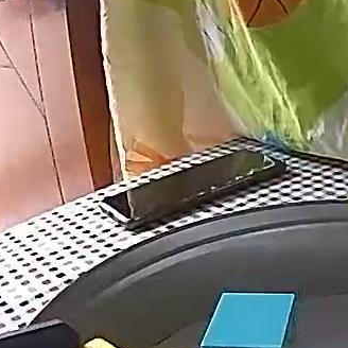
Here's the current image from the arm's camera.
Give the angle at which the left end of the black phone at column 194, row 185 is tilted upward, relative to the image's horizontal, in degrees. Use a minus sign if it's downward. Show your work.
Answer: Ends: left column 106, row 217; right column 283, row 155
Result: -19
